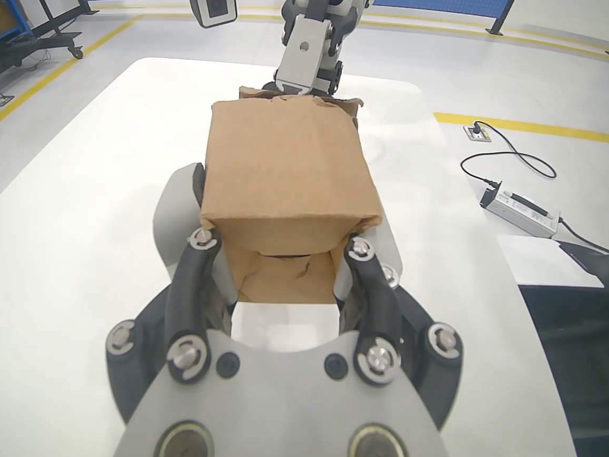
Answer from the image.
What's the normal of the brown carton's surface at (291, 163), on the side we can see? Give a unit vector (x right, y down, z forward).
x=0.09, y=-0.46, z=-0.88
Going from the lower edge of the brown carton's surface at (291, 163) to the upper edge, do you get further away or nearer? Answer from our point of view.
further away
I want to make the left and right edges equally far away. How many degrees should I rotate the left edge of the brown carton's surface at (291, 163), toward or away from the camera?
turn it 4 deg away from the camera
